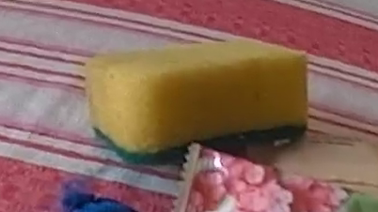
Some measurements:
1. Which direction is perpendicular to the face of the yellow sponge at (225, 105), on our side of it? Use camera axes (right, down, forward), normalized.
x=0.42, y=0.07, z=-0.90
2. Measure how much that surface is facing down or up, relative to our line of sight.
Down by 5 degrees
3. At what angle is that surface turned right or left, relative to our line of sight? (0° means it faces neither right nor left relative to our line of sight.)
Right by 28 degrees
